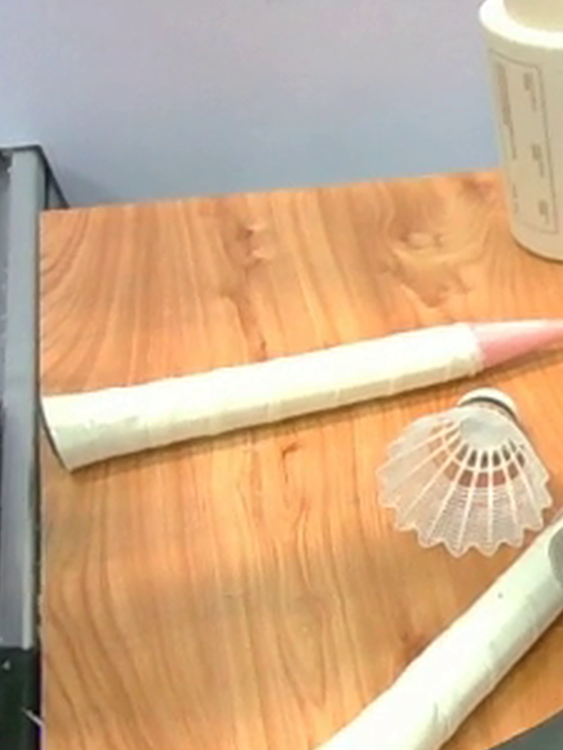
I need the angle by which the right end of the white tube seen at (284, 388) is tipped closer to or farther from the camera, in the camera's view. closer to the camera by 1 degree
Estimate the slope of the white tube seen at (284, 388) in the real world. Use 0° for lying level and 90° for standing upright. 1 degree
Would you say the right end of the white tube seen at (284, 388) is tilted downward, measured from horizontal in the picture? no
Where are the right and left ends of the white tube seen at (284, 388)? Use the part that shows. (481, 344) and (51, 438)
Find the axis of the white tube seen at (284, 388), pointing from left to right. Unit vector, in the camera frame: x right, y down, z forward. [0.96, -0.28, -0.02]
